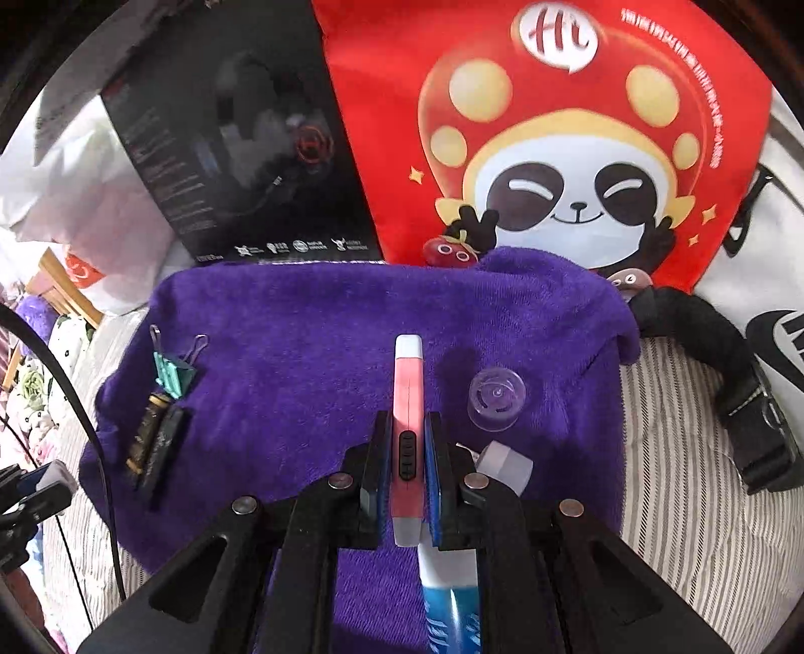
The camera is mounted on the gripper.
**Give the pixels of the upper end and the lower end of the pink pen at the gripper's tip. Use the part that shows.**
[409, 334] and [406, 546]

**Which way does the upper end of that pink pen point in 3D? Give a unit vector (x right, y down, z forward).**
(0.02, -0.84, 0.54)

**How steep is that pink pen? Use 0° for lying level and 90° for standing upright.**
2°

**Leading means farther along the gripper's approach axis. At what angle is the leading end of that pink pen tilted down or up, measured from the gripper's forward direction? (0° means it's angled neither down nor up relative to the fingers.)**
Up by 45°

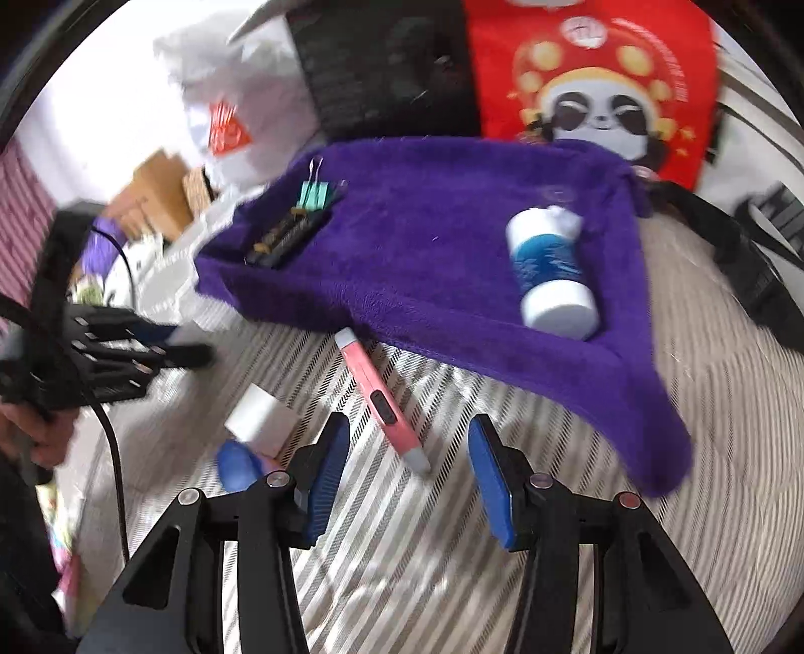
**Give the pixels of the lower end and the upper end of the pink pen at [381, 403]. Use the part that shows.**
[424, 474] and [340, 330]

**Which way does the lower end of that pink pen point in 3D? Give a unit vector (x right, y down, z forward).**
(0.49, 0.67, -0.56)

